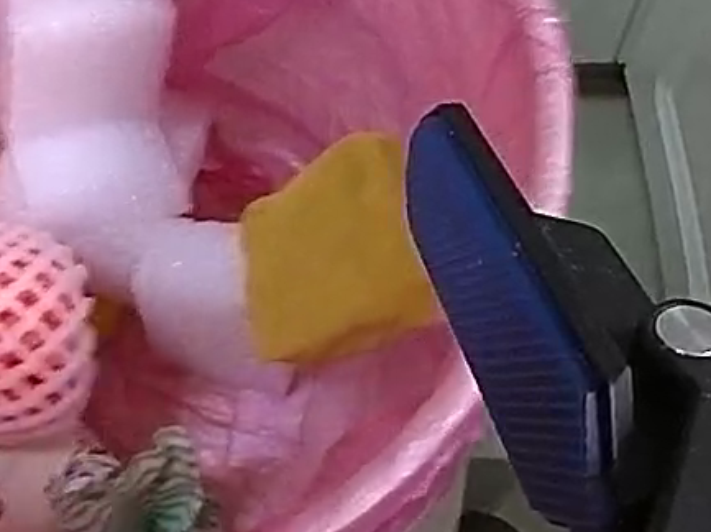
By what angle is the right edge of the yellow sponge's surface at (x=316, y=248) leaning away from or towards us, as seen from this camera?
54 deg towards
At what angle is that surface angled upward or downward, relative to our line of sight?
4 deg down
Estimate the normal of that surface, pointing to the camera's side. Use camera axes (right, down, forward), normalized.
(-0.78, 0.06, -0.62)
